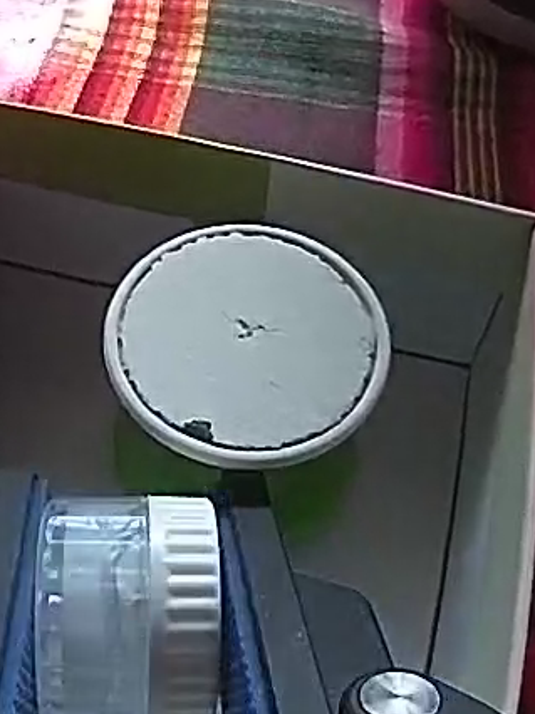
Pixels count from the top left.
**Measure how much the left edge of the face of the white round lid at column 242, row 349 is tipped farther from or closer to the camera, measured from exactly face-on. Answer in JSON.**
{"direction": "closer", "degrees": 5}

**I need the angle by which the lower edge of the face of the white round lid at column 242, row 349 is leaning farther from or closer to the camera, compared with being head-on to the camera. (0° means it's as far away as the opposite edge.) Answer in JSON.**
{"direction": "closer", "degrees": 33}

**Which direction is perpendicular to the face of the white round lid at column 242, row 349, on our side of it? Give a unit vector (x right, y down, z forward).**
x=0.09, y=-0.53, z=-0.84

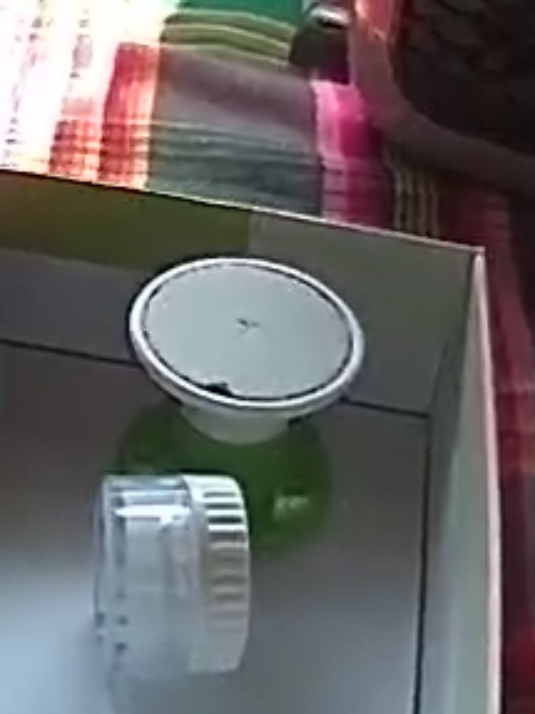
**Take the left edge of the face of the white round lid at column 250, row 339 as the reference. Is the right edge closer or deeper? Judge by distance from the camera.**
Deeper

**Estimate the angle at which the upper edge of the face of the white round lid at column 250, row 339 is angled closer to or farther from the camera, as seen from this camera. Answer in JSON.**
{"direction": "farther", "degrees": 51}

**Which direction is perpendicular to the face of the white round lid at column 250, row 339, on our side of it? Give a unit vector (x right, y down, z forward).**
x=0.14, y=-0.77, z=-0.63

